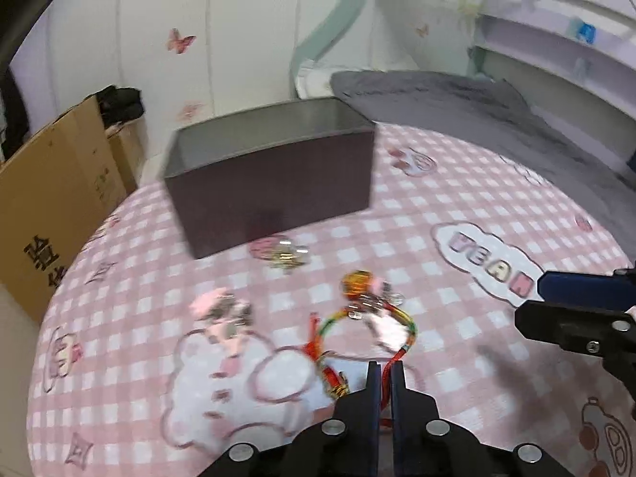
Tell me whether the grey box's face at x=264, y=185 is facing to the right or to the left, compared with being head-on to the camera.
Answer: to the right
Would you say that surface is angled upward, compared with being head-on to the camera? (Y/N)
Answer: N
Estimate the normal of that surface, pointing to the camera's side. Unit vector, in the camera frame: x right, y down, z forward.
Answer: [0.32, 0.63, -0.71]
